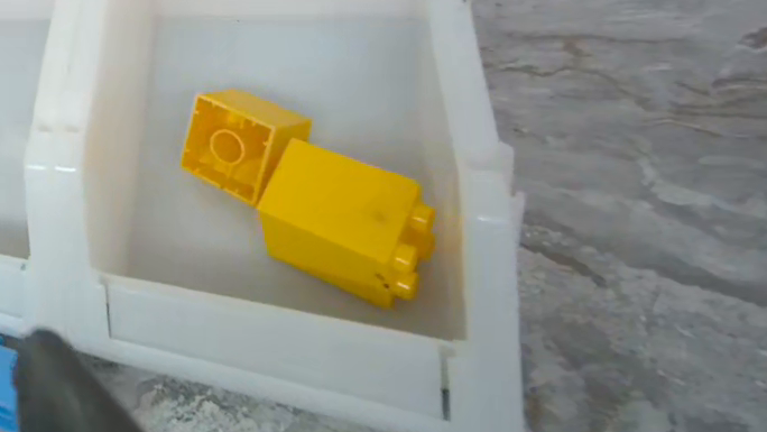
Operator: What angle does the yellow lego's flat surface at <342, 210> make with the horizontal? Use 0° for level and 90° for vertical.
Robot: 3°
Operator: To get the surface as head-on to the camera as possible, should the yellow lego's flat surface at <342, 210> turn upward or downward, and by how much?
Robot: turn it 28° down
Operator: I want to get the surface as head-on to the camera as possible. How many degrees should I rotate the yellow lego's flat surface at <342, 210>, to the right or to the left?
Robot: turn it 1° left
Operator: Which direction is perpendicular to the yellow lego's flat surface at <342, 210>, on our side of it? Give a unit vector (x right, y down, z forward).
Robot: (0.05, -0.47, -0.88)
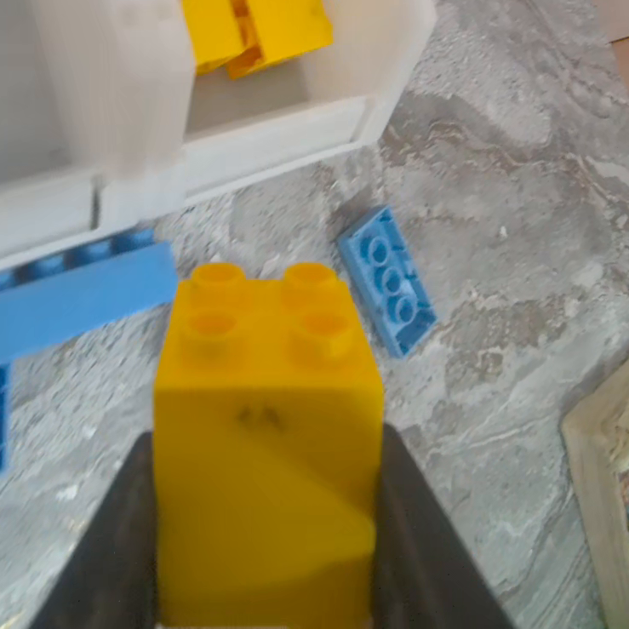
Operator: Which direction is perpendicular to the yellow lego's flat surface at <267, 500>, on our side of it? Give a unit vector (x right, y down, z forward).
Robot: (0.11, 0.29, -0.95)
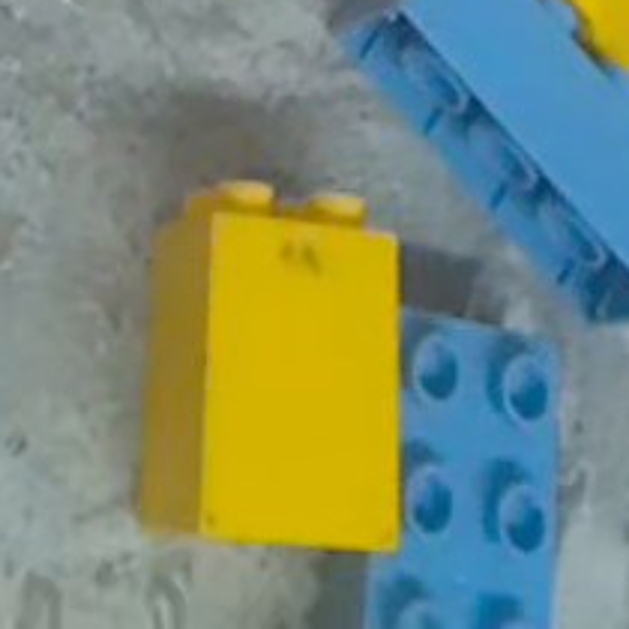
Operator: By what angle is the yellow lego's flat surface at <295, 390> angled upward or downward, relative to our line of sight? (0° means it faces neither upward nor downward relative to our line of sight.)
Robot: 2° up
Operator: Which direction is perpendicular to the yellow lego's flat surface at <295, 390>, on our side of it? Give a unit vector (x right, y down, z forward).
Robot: (0.36, -0.06, -0.93)
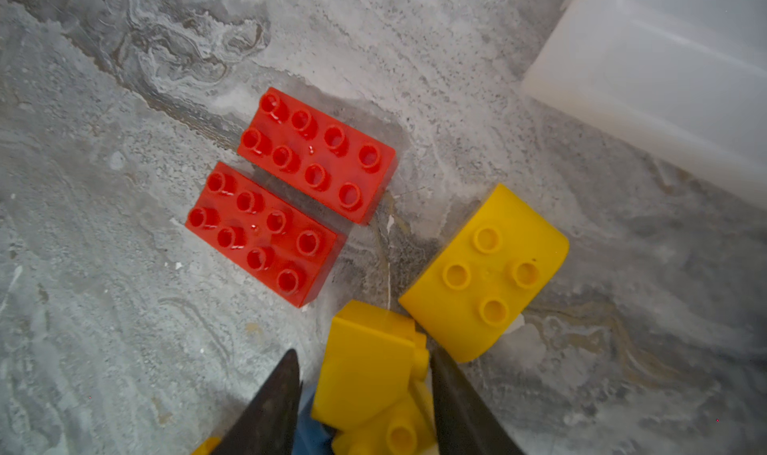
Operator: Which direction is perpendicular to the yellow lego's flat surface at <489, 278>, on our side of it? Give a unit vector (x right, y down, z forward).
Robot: (-0.10, -0.07, -0.99)
